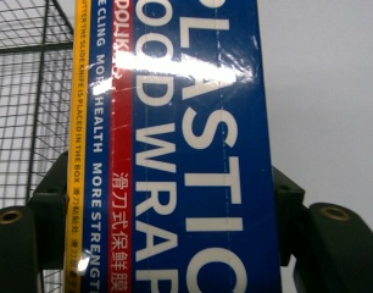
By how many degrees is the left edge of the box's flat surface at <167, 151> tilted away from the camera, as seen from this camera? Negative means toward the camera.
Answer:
-6
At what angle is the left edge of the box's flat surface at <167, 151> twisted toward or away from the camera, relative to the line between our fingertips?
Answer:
1° away
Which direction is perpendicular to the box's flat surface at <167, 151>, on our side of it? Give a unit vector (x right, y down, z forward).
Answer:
(0.18, -0.16, -0.97)
